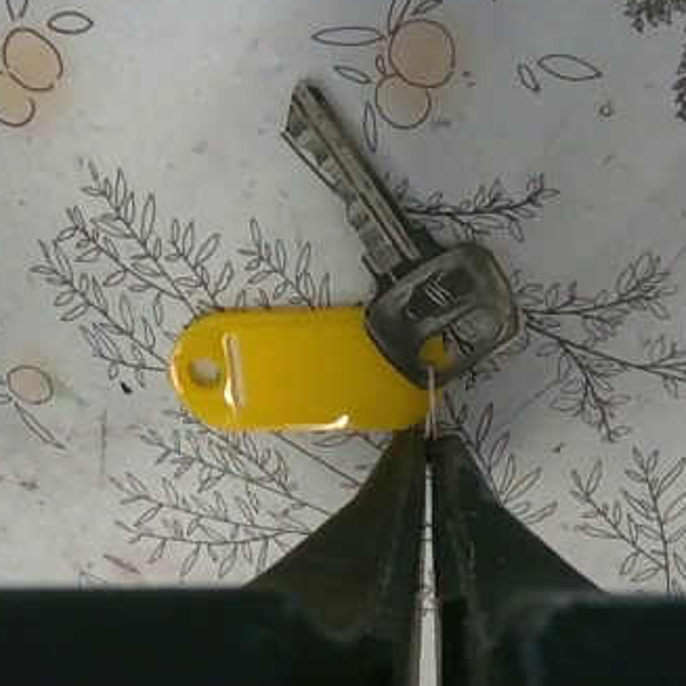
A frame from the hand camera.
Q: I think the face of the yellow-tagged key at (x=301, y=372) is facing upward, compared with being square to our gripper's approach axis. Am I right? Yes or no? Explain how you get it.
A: Normal (right, down, forward): (-0.16, 0.38, -0.91)
Fingers: (0.07, -0.76, 0.64)
Result: yes
